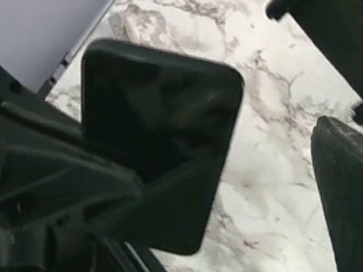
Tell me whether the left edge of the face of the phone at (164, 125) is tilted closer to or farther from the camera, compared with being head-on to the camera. farther from the camera
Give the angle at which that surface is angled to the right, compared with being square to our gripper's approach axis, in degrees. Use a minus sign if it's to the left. -11
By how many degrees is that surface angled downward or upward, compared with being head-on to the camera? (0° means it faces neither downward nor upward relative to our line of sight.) downward by 45°
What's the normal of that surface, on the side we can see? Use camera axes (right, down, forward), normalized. [-0.17, 0.70, -0.69]
